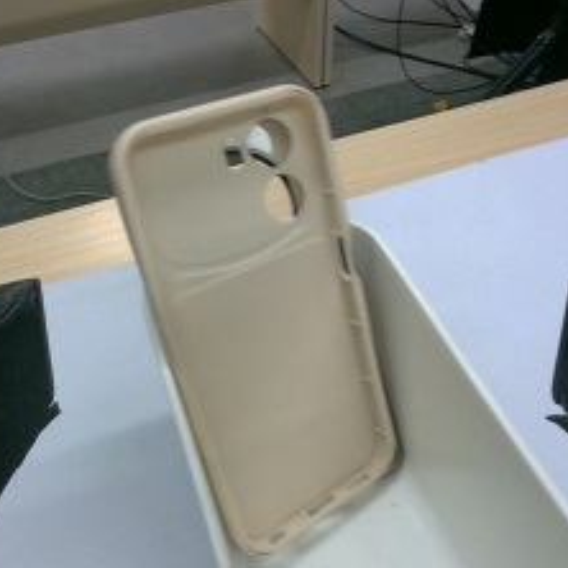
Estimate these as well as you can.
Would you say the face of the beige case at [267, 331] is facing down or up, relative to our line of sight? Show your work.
Normal (right, down, forward): x=0.52, y=0.18, z=-0.83
Result: Down
